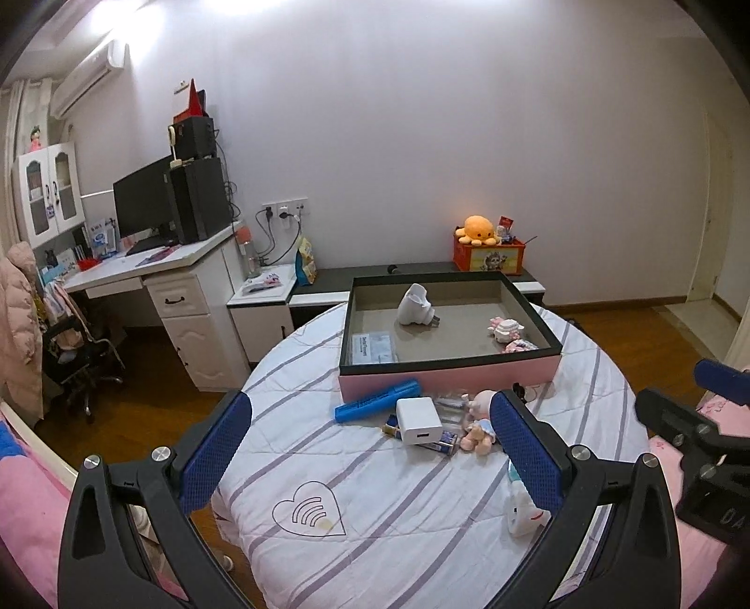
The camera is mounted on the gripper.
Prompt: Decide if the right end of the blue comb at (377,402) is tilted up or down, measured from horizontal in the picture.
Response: Up.

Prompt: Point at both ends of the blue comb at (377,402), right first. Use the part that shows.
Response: (419,384) and (334,419)

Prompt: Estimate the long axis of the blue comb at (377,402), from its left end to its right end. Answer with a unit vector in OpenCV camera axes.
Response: [0.90, -0.42, -0.03]

